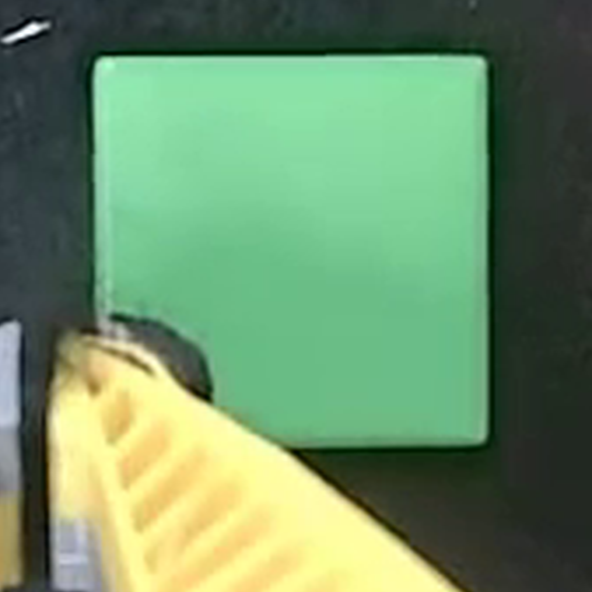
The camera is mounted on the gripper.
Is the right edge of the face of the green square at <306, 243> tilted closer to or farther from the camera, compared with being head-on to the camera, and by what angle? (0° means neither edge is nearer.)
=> Farther from the camera by 7 degrees.
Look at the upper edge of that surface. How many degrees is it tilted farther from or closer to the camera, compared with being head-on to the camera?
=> Closer to the camera by 4 degrees.
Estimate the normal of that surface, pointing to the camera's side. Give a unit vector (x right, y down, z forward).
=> (0.11, 0.10, -0.99)
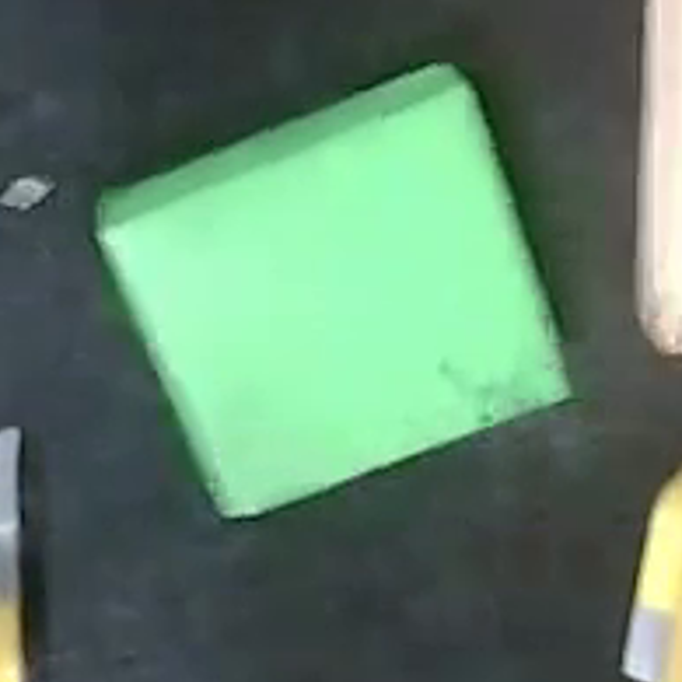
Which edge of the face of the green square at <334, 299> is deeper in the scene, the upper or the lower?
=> The lower edge.
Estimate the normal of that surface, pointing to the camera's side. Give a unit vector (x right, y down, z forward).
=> (0.14, 0.48, -0.87)
